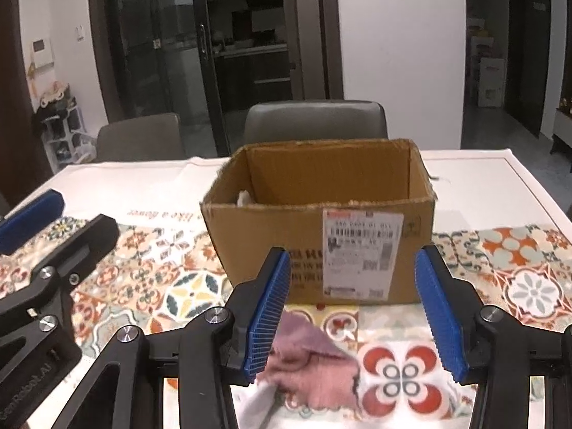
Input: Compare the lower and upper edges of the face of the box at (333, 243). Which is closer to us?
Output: The upper edge.
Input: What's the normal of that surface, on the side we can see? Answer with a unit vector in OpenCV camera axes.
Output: (-0.20, 0.60, -0.77)
